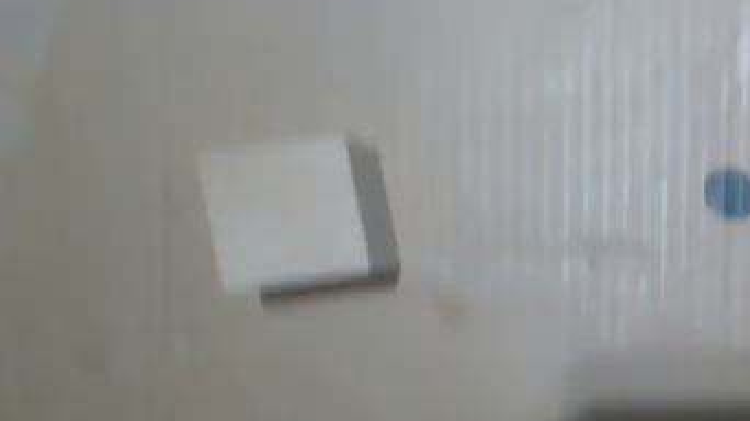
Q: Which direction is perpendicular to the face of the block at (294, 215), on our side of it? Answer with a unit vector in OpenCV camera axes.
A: (-0.24, -0.04, -0.97)
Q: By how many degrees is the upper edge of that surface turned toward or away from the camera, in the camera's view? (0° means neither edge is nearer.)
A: Away by 2 deg
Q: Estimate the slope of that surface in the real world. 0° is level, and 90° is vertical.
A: 1 deg
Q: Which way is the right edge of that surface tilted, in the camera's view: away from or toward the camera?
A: Toward
